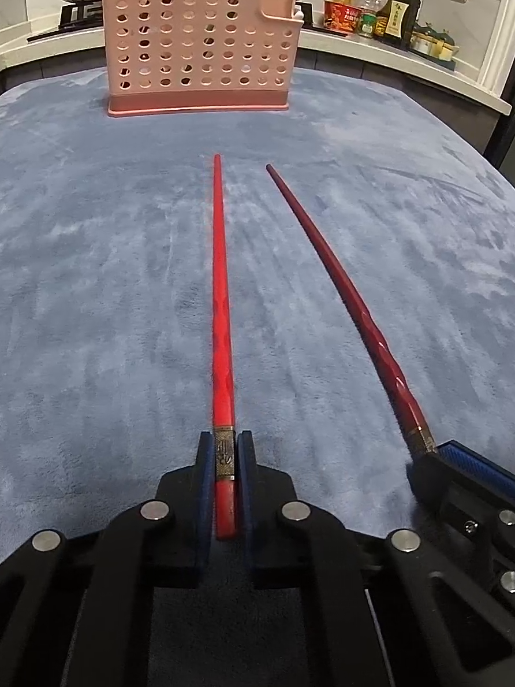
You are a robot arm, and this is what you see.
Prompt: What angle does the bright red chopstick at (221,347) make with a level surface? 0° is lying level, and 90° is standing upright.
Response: 1°.

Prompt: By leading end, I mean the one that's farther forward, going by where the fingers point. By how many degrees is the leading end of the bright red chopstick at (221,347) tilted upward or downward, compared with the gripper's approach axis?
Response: Up by 43°.

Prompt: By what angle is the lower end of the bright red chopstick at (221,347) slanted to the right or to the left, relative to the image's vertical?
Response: Right by 2°.

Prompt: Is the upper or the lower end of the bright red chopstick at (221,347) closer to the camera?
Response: Lower.

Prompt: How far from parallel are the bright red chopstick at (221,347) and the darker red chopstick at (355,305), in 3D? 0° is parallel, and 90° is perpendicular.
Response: 12°.

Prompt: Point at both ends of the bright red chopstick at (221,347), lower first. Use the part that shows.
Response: (227,539) and (217,154)

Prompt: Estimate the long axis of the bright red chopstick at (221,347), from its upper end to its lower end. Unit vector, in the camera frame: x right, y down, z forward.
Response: [0.08, 0.84, -0.54]

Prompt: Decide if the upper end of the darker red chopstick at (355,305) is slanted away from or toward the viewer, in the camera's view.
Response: Away.

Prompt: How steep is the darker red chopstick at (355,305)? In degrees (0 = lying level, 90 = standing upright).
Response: 1°.

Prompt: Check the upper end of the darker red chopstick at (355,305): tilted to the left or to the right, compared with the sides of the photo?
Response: Left.

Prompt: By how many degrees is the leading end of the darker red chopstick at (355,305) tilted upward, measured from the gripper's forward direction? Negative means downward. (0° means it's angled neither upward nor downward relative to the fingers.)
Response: 43

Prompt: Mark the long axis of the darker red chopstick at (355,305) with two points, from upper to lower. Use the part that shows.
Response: (267,165) and (424,455)

